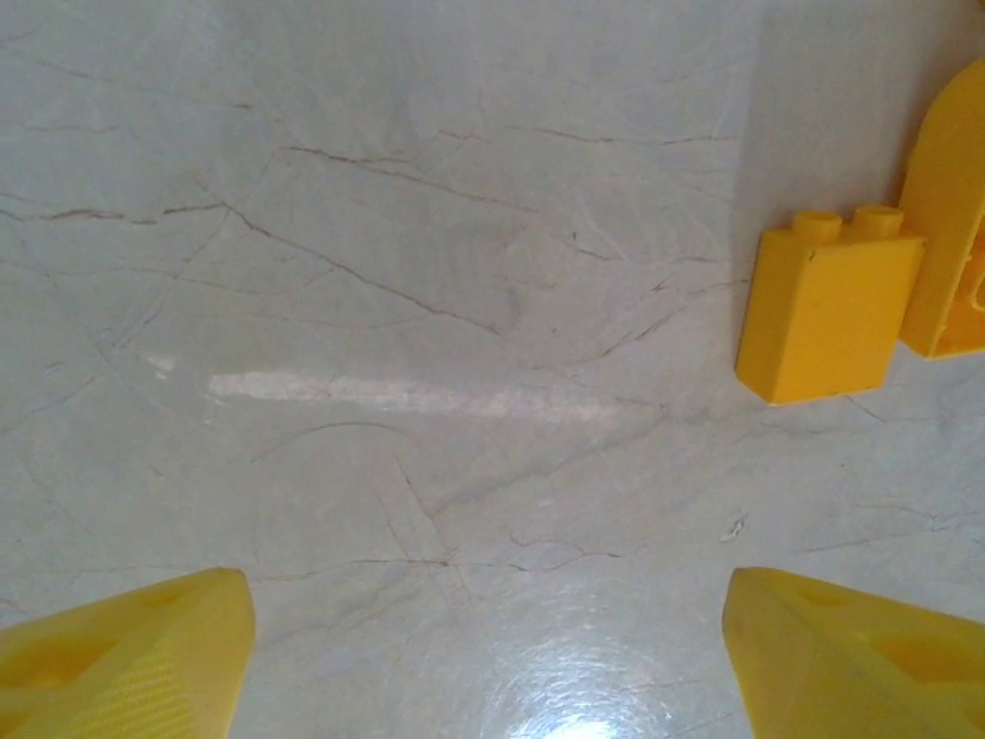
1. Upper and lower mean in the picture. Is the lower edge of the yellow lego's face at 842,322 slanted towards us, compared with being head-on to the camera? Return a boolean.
false
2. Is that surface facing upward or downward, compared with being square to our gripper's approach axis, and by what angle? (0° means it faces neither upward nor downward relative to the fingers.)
down by 2°
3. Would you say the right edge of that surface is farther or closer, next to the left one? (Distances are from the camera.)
farther
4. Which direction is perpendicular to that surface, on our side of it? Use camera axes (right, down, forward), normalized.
(0.18, 0.45, -0.87)
